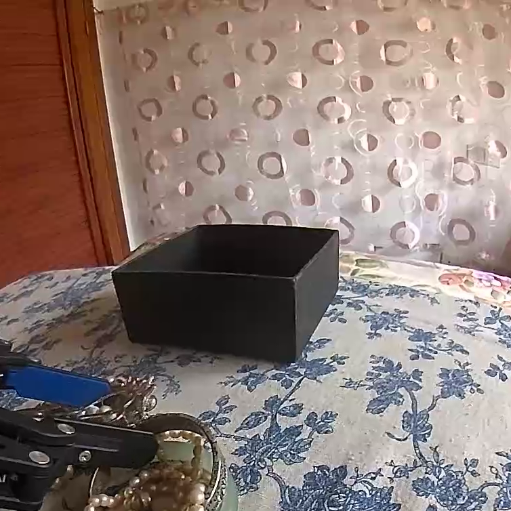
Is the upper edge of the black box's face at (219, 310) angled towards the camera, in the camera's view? Yep
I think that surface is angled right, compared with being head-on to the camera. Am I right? Nope
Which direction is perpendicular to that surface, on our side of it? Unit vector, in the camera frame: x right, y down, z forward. (-0.36, 0.30, -0.88)
